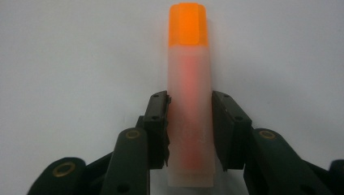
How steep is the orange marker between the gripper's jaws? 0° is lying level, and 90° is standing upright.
9 degrees.
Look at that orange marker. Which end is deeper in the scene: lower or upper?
Upper.
